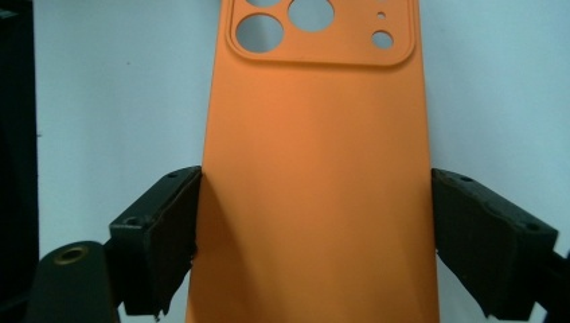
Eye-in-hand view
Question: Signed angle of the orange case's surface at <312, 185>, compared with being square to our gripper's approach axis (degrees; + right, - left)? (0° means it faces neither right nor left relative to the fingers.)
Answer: -2

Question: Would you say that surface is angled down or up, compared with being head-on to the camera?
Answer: Up

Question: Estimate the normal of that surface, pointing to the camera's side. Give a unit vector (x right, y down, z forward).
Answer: [-0.02, -0.22, -0.97]

